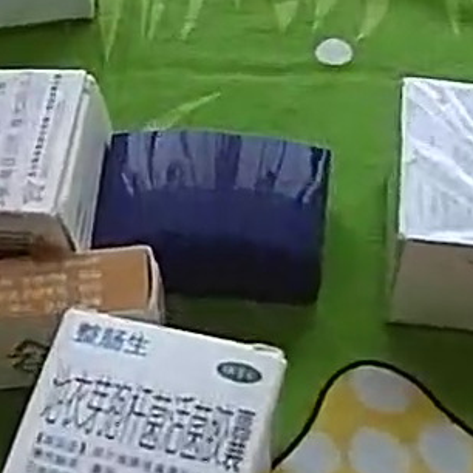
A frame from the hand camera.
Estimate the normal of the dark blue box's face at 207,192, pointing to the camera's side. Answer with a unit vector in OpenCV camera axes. x=-0.03, y=-0.44, z=-0.90
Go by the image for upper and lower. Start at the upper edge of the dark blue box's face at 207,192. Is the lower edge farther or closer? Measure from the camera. Closer
